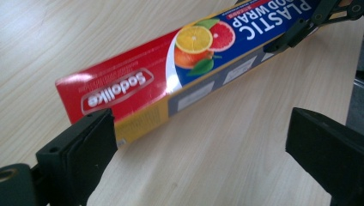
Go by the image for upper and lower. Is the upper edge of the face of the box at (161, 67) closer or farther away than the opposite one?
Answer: farther away
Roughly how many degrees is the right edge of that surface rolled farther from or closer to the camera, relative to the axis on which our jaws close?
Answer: farther by 3°
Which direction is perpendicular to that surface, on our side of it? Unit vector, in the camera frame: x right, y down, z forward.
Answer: (0.05, -0.27, -0.96)
